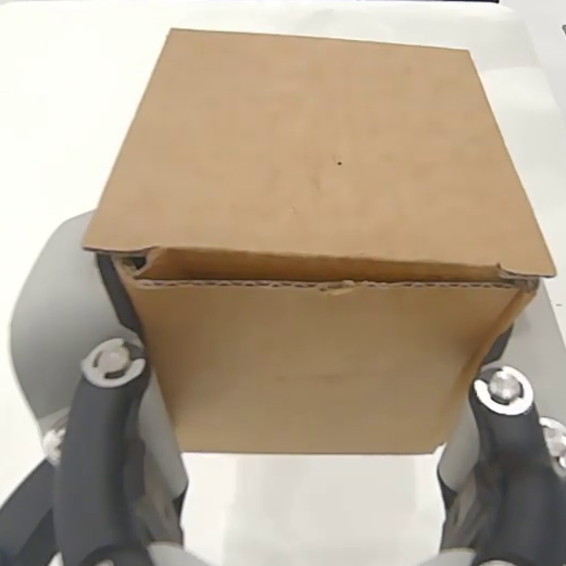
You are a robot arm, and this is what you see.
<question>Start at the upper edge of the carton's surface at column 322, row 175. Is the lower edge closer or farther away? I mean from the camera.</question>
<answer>Closer.</answer>
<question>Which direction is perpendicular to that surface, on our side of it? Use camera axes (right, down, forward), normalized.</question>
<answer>x=0.01, y=-0.61, z=-0.79</answer>
